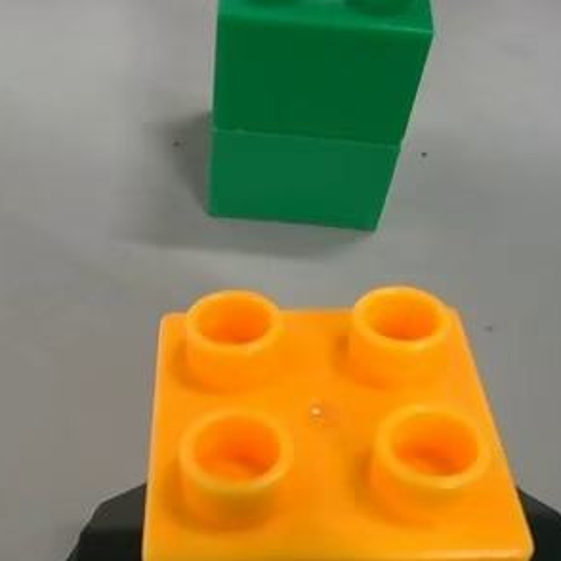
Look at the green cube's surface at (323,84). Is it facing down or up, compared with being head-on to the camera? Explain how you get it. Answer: Normal (right, down, forward): [0.00, 0.67, -0.75]
Result: Down
